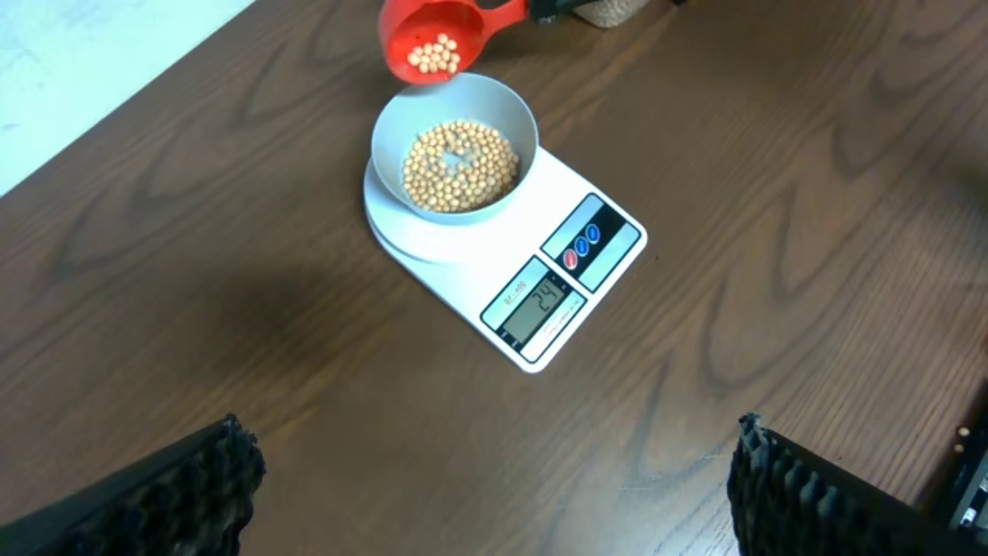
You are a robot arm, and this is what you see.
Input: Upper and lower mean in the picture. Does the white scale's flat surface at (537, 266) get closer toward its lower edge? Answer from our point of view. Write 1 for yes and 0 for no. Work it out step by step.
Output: Normal (right, down, forward): [0.08, -0.25, -0.96]
Result: 1
